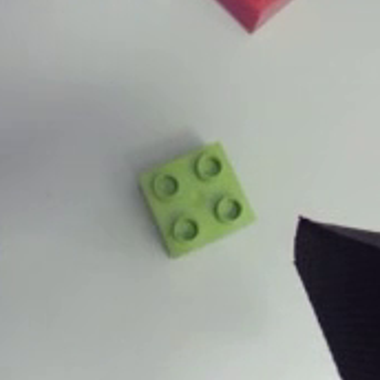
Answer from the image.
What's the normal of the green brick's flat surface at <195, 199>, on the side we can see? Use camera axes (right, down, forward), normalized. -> (0.10, -0.13, -0.99)
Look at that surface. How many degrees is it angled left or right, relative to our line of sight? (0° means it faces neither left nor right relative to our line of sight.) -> right by 6°
